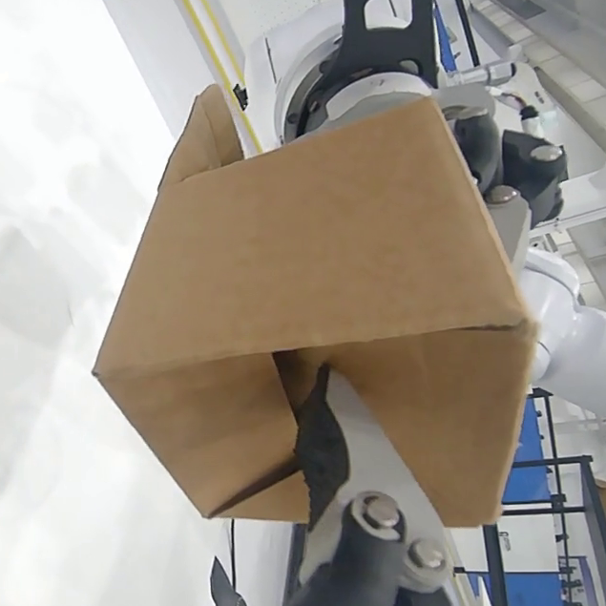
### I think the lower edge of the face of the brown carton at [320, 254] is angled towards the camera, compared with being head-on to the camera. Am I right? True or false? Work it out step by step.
Normal (right, down, forward): (-0.20, -0.67, -0.72)
Result: True.

